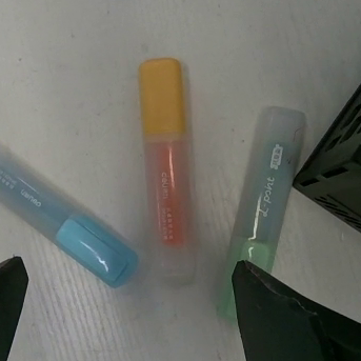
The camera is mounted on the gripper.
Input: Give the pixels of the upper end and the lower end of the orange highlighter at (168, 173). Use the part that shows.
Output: (159, 58) and (177, 283)
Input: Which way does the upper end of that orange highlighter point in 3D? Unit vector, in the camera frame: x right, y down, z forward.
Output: (-0.08, -1.00, 0.04)
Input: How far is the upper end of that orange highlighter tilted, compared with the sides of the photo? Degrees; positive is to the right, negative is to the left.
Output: -4
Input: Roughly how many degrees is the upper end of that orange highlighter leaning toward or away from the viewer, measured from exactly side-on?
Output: 4 deg away
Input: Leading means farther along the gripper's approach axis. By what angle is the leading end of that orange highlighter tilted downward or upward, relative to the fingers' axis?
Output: 42 deg up
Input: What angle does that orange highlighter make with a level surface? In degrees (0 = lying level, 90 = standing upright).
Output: 4 deg
